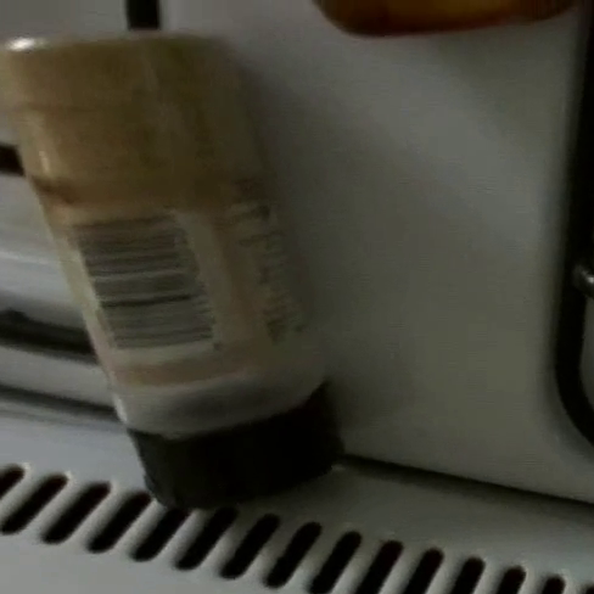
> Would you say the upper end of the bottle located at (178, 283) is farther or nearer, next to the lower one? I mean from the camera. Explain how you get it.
Ends: upper (90, 35); lower (254, 497)
Axis, lower to upper (right, down, forward): x=-0.23, y=-0.96, z=-0.18
Result: nearer
